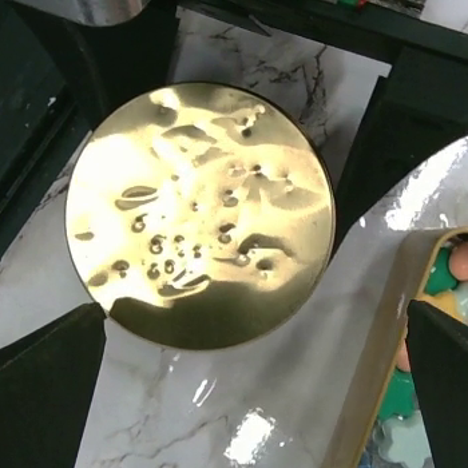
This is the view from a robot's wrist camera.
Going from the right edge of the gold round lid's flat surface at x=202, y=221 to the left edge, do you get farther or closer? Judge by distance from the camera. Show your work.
Normal (right, down, forward): [-0.11, -0.01, -0.99]
Result: farther
